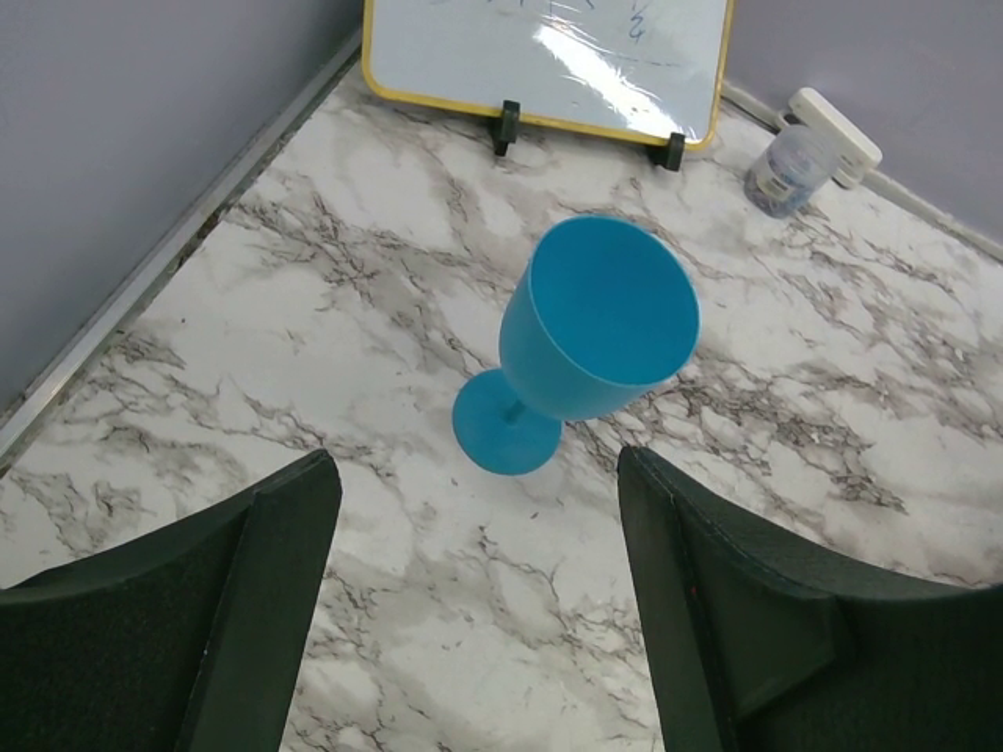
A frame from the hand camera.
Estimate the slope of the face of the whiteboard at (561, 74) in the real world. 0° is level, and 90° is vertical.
32°.
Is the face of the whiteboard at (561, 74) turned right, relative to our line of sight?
Yep.
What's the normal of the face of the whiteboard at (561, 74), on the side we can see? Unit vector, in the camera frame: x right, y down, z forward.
[0.25, 0.16, -0.95]
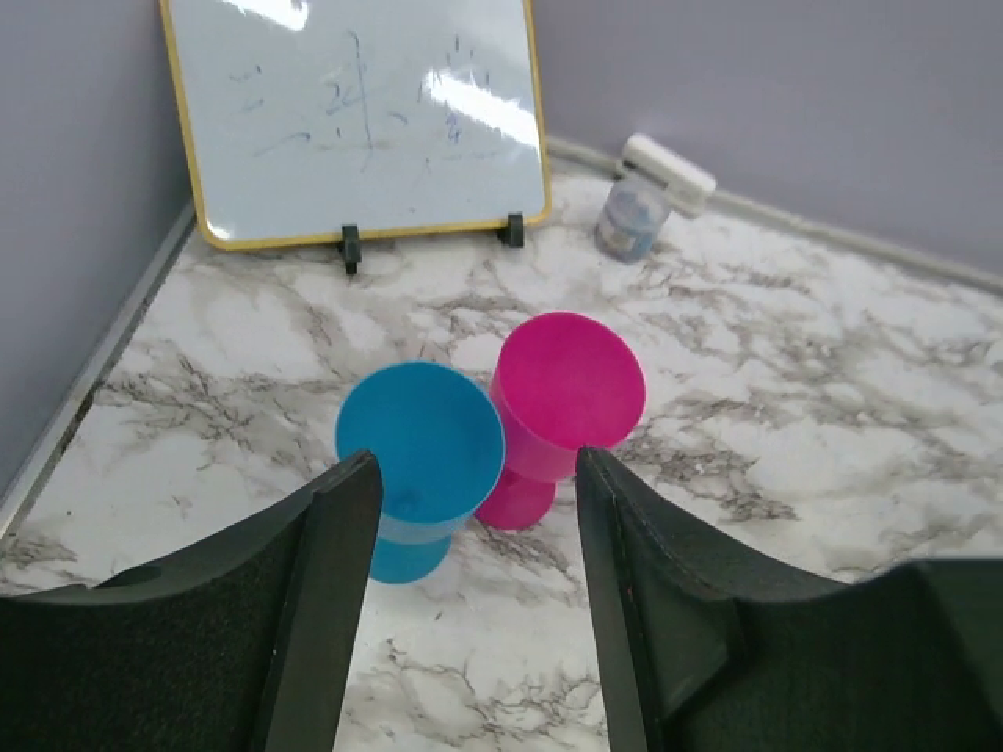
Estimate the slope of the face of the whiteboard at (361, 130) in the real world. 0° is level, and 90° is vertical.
33°.
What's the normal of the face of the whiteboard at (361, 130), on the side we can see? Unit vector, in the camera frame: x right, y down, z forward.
[0.32, 0.07, -0.95]
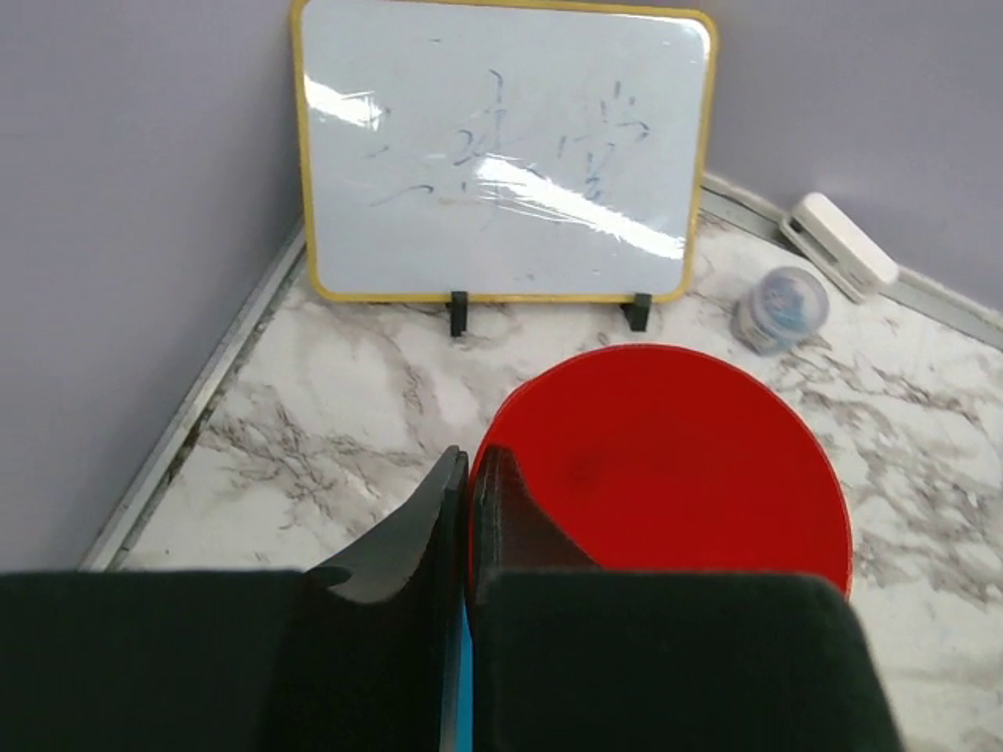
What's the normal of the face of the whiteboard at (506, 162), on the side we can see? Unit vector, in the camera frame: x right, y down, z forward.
[0.10, 0.30, -0.95]
